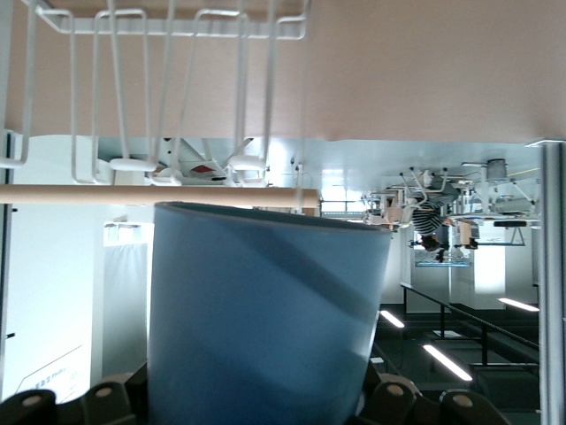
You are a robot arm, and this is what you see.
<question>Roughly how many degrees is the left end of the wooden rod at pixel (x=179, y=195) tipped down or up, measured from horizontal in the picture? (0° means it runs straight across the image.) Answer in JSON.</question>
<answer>{"direction": "up", "degrees": 1}</answer>
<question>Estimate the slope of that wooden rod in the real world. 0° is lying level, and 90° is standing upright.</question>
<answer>1°</answer>
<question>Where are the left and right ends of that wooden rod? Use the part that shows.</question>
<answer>(x=0, y=193) and (x=318, y=198)</answer>
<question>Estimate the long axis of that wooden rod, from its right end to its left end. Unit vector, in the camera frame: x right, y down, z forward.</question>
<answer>[-1.00, -0.02, 0.00]</answer>
